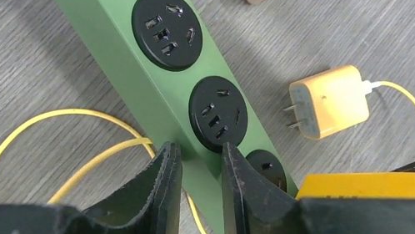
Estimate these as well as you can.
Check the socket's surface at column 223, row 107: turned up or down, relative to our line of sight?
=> Up
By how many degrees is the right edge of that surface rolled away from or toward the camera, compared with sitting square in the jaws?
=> Away by 36°
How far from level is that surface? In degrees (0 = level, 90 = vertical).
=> 24°
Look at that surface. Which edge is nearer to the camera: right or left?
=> Left
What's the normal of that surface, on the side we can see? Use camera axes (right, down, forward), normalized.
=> [0.60, -0.14, -0.79]
